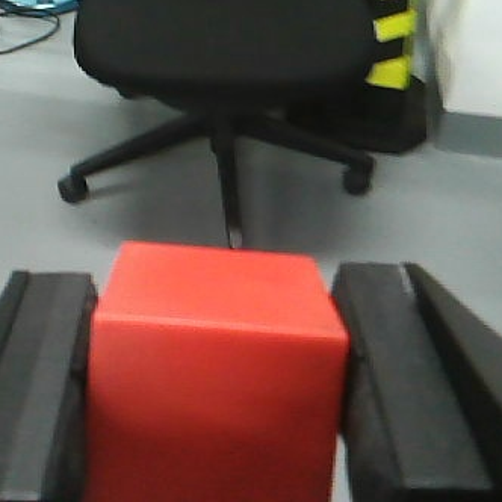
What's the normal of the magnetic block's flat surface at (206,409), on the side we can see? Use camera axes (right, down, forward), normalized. (0.05, 0.46, -0.89)
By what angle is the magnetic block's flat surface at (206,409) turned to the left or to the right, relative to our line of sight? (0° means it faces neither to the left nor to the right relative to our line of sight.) 0 deg.
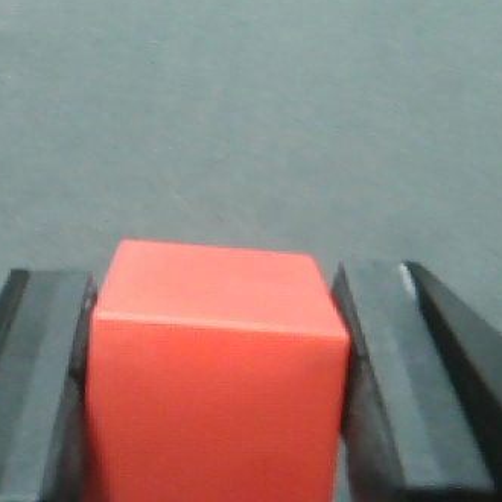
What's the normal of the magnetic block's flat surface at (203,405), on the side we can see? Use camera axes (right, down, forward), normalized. (0.05, 0.31, -0.95)
